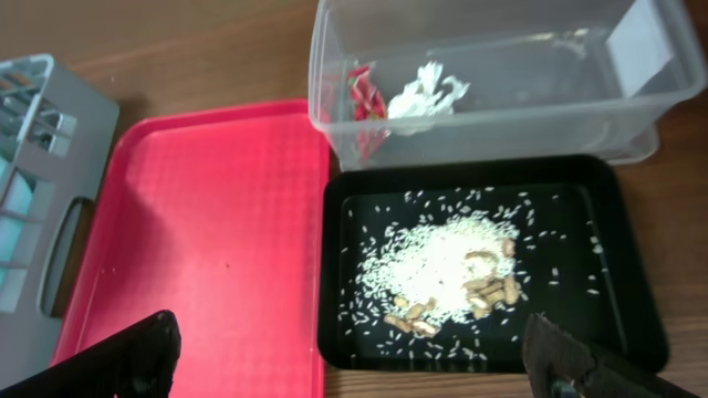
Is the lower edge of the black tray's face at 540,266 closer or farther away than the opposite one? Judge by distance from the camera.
Closer.
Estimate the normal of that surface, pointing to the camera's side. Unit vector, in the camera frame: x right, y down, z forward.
(-0.18, -0.38, -0.91)
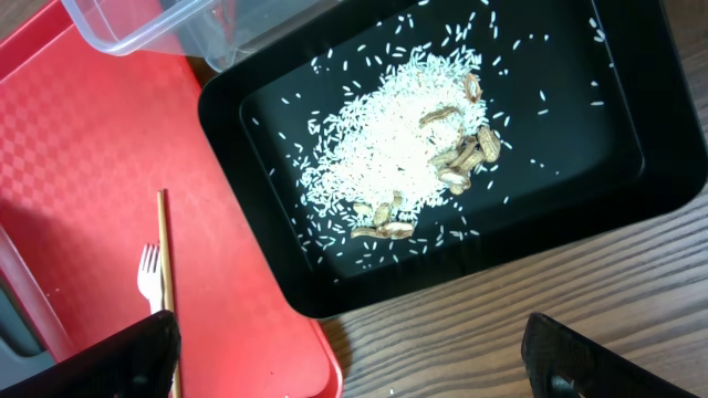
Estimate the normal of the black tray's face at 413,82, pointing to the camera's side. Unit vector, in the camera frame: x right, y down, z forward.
(-0.20, 0.23, -0.95)
